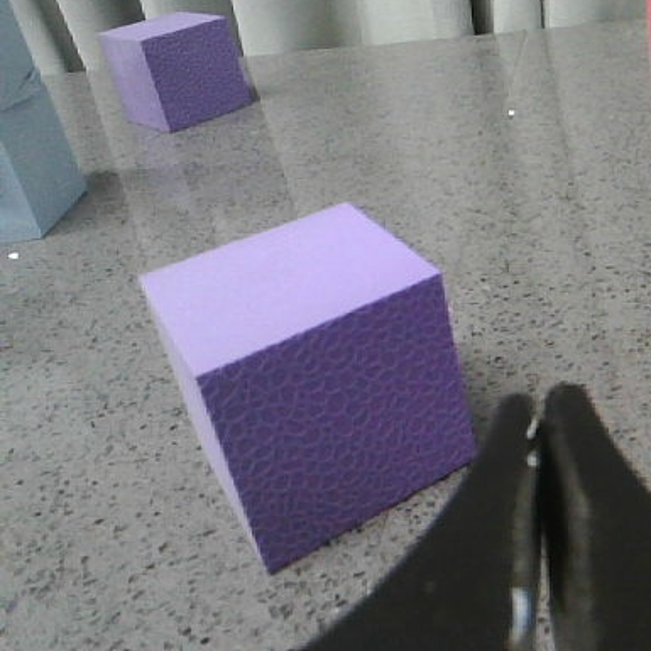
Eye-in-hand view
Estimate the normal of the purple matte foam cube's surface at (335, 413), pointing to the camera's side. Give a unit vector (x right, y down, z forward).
(0.36, 0.40, -0.84)
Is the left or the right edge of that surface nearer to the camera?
left
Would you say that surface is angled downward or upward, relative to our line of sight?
down
